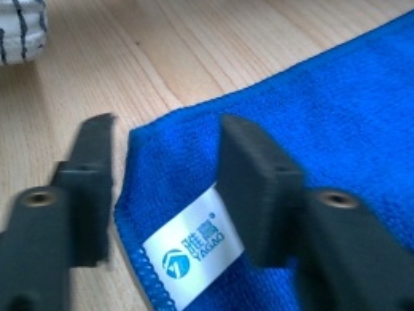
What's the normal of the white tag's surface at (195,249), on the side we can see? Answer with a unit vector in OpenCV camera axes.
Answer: (0.07, -0.43, -0.90)
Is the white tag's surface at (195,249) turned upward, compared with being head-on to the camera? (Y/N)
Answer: Y
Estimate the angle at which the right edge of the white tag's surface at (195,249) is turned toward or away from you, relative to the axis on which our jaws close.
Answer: toward by 7 degrees
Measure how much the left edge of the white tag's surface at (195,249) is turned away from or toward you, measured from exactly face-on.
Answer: toward by 2 degrees
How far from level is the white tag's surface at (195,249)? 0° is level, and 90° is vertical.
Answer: 1 degree
